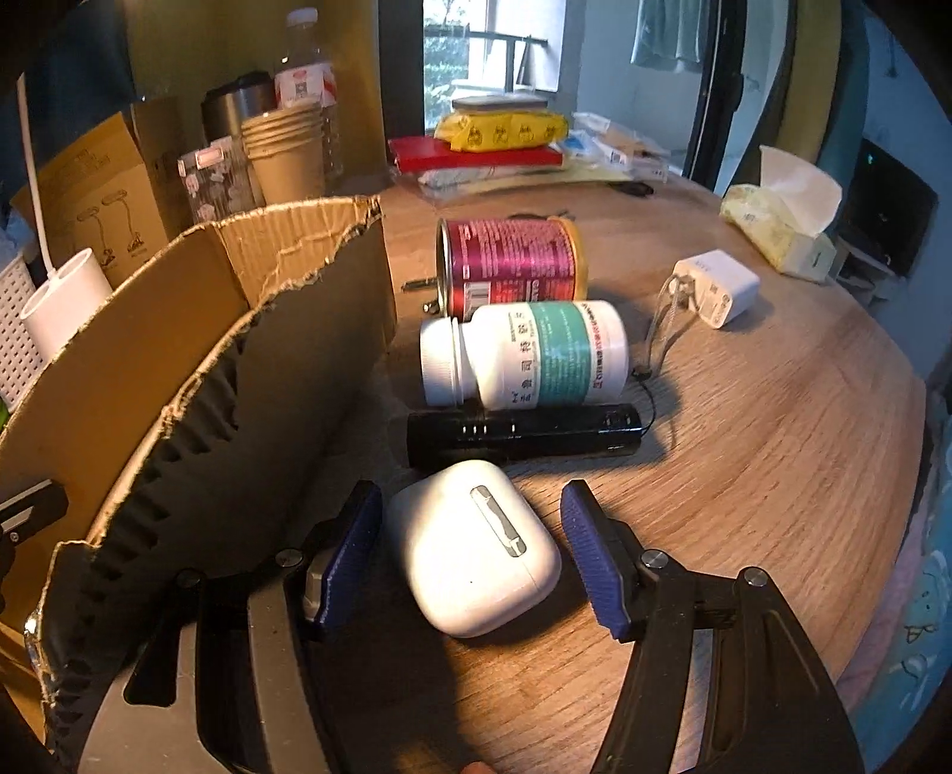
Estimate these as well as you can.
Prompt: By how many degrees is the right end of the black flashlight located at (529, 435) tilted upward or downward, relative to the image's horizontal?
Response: up by 2 degrees

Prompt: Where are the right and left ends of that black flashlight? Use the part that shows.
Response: (652, 429) and (405, 437)

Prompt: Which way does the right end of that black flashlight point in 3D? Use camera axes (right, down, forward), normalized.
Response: [1.00, -0.02, 0.01]

